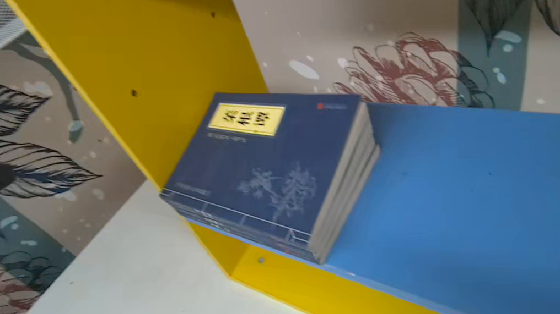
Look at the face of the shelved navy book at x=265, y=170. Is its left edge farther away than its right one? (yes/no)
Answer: Yes
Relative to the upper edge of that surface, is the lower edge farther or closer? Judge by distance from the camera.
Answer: Closer
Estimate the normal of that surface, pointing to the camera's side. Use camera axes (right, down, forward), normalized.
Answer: (-0.47, -0.51, -0.72)
